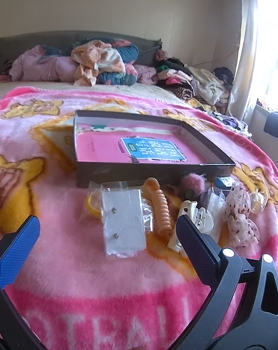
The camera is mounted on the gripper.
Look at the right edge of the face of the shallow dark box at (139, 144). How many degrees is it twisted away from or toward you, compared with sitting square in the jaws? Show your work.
Normal (right, down, forward): (0.23, -0.78, -0.58)
Line between the fingertips: (0.98, 0.00, 0.21)
Result: 6° away from me
